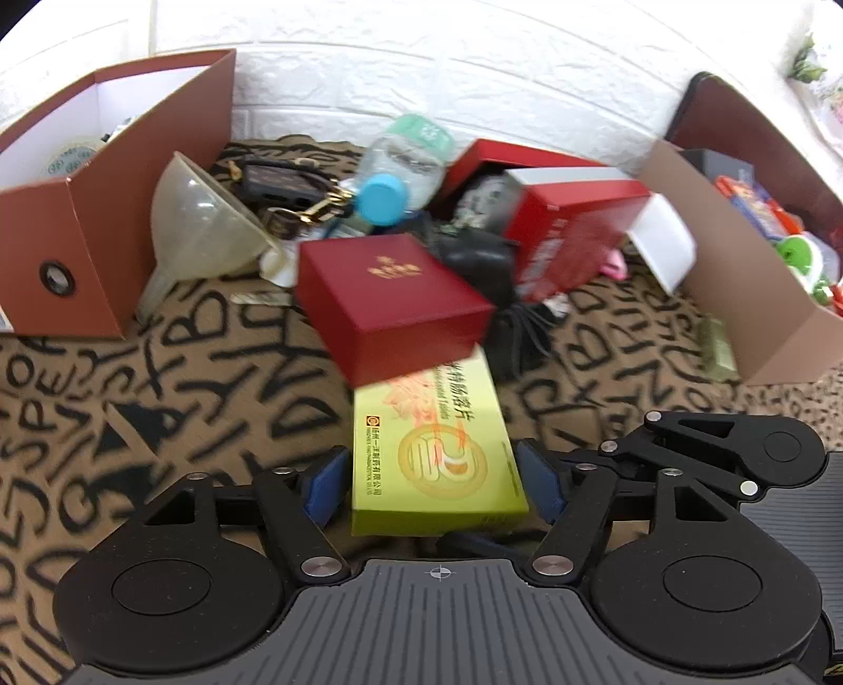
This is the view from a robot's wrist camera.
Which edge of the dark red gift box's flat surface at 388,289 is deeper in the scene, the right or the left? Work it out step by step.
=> Normal (right, down, forward): (0.18, -0.75, -0.64)
Result: the right edge
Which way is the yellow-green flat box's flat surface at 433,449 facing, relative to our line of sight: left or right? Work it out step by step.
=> Normal (right, down, forward): (0.15, -0.69, -0.71)
Result: right
